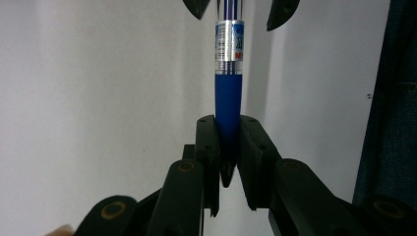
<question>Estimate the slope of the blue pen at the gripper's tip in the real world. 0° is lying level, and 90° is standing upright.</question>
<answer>13°</answer>
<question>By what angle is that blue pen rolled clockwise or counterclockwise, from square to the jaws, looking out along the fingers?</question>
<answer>counterclockwise by 1°</answer>
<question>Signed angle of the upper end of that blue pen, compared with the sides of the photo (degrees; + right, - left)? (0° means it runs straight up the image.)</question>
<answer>0</answer>
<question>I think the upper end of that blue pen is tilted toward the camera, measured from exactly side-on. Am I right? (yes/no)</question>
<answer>yes</answer>
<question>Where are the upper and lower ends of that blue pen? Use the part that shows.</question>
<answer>(229, 0) and (228, 186)</answer>
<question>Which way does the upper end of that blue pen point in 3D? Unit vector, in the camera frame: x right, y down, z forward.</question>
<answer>(-0.03, -0.94, -0.35)</answer>
